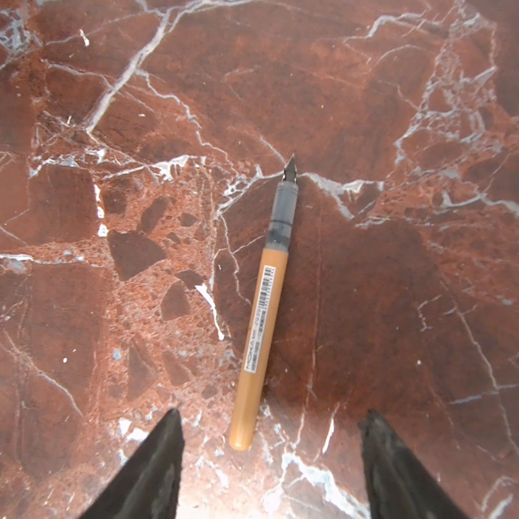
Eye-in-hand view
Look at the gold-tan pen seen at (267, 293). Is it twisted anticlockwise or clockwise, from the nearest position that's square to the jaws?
Clockwise
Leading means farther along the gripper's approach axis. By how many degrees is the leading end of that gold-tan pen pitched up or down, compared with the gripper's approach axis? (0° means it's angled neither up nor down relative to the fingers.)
53 degrees up
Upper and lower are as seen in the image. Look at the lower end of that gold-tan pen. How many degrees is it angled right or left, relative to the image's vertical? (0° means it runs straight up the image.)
10 degrees left
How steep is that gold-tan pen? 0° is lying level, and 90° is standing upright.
2 degrees
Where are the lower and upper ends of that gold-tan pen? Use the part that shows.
(239, 450) and (292, 155)
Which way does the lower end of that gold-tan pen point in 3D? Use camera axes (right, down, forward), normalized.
x=-0.19, y=0.97, z=-0.14
